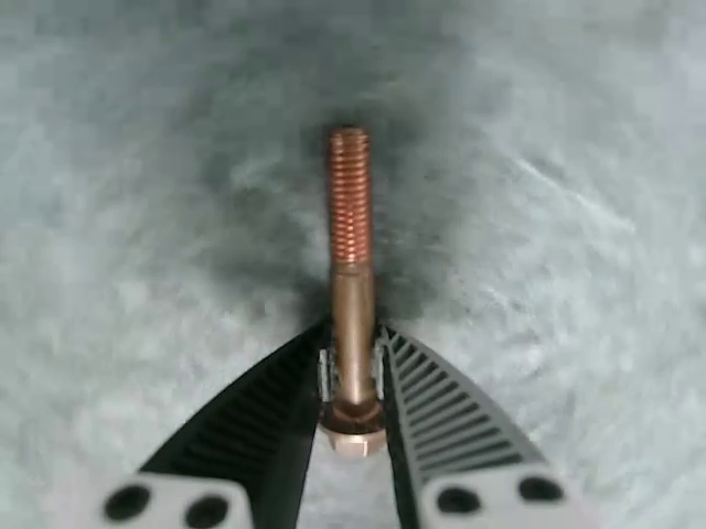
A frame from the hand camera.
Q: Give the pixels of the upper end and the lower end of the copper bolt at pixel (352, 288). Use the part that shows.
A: (348, 128) and (357, 454)
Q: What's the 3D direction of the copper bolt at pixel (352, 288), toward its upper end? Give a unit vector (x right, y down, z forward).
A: [-0.02, -0.94, -0.34]
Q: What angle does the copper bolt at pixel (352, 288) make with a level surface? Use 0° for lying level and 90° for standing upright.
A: 3 degrees
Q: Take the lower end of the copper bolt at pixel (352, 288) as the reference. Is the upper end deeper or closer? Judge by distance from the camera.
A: closer
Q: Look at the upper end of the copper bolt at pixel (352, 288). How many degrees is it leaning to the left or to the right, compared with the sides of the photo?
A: to the left by 1 degree
